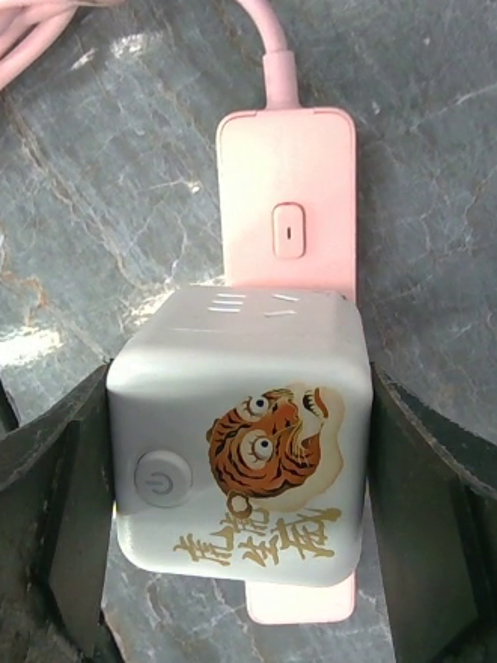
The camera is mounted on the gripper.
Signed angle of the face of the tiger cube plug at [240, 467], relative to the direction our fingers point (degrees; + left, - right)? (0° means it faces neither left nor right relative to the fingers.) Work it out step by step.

Normal (right, down, forward): x=-0.10, y=0.29, z=-0.95
Fingers: x=0.00, y=-0.79, z=0.61
Result: 7

